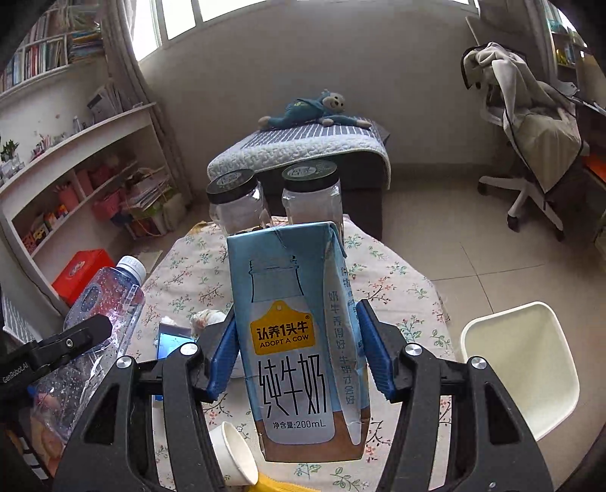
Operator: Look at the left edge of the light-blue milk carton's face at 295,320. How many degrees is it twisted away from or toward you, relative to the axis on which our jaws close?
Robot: Away by 2°.
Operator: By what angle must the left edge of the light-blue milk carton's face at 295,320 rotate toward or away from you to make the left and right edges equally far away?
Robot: Turn it toward me by 4°.
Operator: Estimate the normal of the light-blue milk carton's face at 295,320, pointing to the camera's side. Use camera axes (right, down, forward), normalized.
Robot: x=-0.04, y=-0.15, z=-0.99
